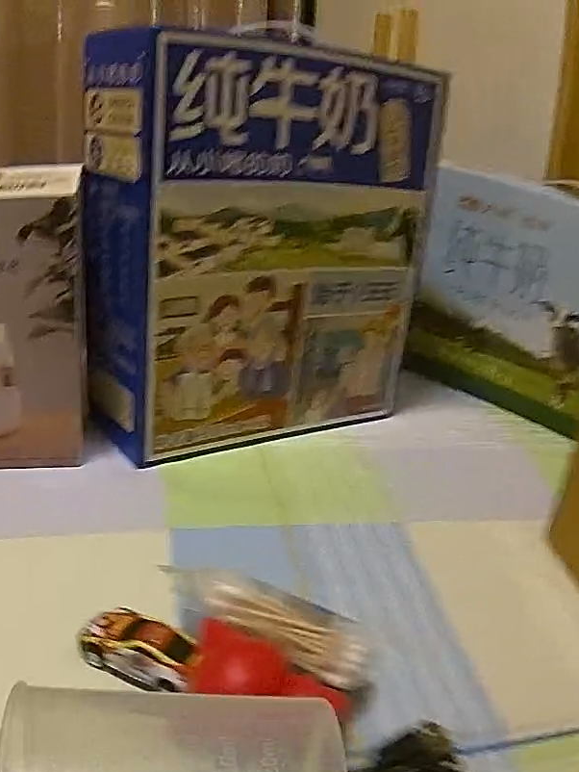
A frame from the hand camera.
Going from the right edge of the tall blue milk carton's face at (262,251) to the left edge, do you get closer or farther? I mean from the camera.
closer

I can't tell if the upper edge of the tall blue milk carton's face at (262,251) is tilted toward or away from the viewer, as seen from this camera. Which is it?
toward

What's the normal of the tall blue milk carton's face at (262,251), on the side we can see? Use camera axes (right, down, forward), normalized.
[0.57, 0.39, -0.72]

